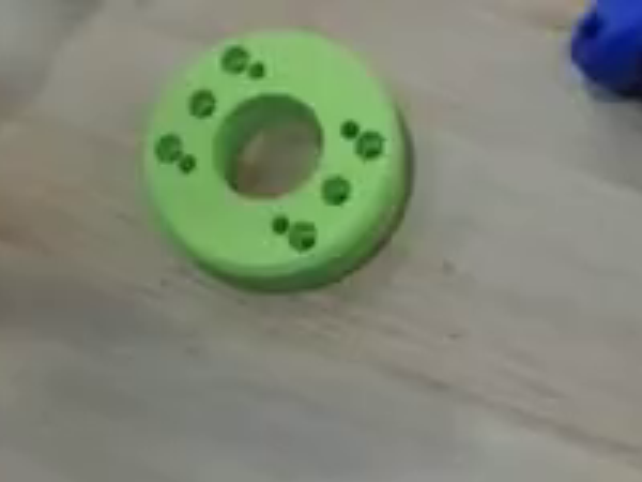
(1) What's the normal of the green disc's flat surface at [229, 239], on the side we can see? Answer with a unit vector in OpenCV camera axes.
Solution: (-0.23, -0.38, -0.90)
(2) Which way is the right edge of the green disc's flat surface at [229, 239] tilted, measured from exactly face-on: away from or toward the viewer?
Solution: toward
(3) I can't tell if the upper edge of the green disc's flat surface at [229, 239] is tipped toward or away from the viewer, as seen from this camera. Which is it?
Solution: away
